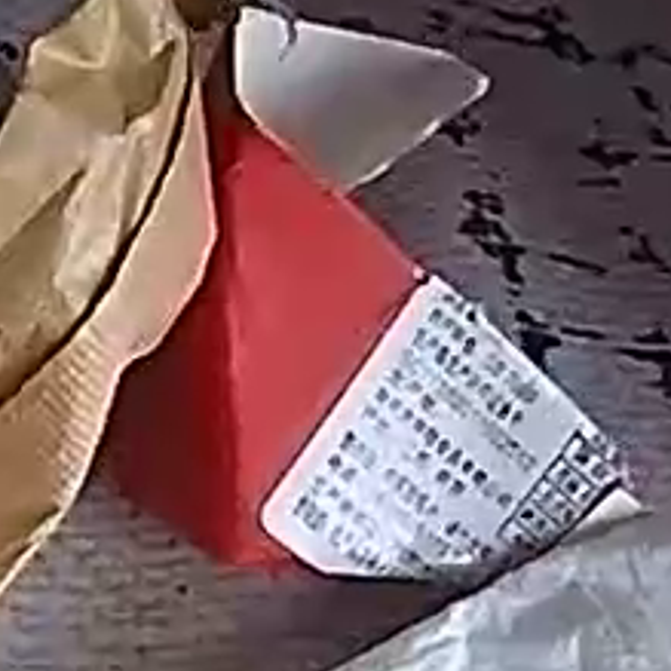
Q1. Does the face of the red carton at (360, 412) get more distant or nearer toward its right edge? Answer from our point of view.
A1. More distant.

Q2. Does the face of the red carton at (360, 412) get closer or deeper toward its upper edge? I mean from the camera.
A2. Closer.

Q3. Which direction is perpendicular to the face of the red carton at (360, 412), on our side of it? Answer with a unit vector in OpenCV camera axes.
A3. [0.29, 0.21, -0.93]

